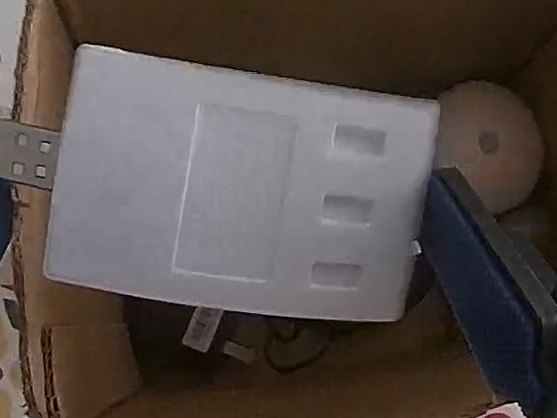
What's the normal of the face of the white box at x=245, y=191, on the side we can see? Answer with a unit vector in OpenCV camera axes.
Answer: [0.17, 0.19, -0.97]
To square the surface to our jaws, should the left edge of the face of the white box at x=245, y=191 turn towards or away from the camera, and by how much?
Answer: turn it away from the camera by 3 degrees
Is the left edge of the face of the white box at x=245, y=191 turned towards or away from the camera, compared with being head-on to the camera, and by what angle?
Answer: towards by 7 degrees
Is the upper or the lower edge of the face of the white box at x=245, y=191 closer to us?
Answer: upper
